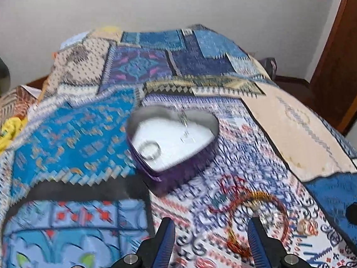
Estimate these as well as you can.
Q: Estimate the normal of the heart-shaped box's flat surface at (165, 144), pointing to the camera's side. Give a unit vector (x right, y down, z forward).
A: [0.03, -0.74, -0.67]
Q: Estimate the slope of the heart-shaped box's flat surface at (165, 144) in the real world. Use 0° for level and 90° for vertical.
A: 4 deg.
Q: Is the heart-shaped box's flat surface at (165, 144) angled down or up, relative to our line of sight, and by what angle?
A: Up by 45 deg.
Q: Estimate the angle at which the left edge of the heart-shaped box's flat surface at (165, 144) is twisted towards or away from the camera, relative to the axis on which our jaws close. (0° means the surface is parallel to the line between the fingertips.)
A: Towards by 8 deg.
